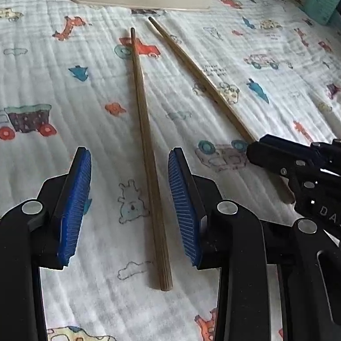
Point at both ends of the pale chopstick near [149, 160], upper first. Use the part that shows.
[130, 27] and [166, 291]

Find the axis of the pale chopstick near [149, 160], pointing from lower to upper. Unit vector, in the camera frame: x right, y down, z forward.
x=-0.16, y=-0.90, z=0.40

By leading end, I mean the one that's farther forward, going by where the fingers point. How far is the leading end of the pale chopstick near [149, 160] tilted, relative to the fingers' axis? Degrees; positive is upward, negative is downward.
32

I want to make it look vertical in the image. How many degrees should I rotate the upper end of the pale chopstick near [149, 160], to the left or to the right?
turn it 8 degrees right

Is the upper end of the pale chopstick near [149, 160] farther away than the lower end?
yes

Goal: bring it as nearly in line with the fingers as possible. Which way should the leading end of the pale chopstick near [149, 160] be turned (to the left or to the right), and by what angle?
turn it 5 degrees right

